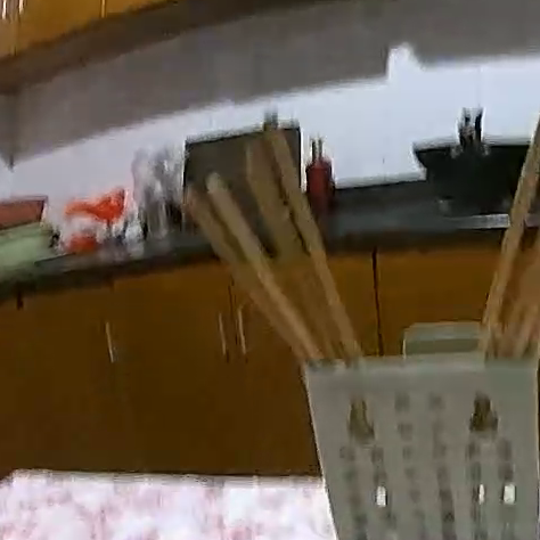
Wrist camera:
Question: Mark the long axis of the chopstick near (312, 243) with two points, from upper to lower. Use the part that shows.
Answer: (273, 125) and (356, 360)

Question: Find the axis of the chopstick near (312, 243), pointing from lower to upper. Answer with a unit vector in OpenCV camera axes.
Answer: [-0.37, -0.92, -0.15]

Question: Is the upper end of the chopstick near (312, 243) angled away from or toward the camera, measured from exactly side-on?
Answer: Toward.

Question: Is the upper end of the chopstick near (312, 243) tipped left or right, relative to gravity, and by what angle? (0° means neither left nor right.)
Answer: Left by 15 degrees.

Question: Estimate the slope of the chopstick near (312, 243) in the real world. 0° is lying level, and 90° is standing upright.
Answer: 74 degrees.

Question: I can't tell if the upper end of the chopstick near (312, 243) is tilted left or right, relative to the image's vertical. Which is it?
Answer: Left.

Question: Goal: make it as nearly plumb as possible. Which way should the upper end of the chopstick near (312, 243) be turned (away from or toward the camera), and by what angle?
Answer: Turn it away from the camera by 4 degrees.

